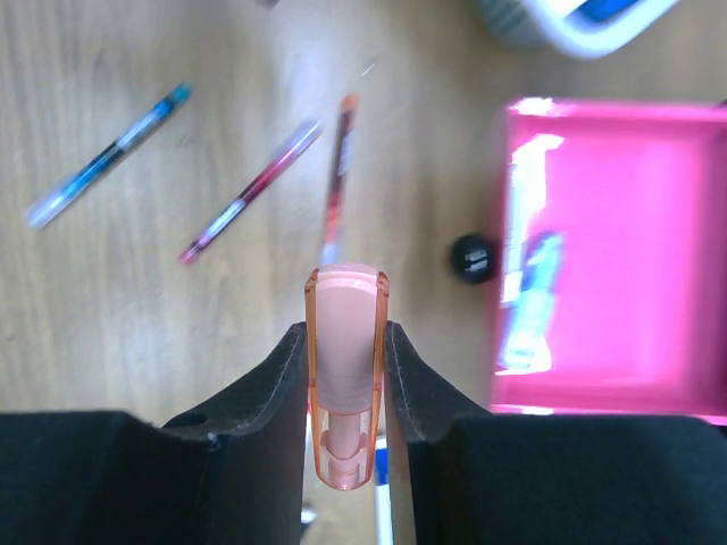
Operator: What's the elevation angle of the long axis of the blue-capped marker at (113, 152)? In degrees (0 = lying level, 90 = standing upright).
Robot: 0°
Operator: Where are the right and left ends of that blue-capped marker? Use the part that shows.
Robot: (190, 87) and (28, 224)
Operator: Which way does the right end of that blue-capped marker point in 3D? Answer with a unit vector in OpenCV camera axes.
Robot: [0.73, -0.68, 0.09]
